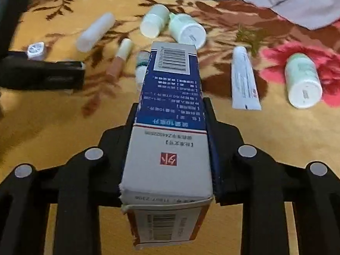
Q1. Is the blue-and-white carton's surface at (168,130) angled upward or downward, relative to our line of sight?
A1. upward

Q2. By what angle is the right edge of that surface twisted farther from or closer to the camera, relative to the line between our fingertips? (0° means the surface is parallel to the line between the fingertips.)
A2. 6° farther from the camera

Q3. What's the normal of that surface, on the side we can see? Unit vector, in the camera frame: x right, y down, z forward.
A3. [0.10, -0.67, -0.74]

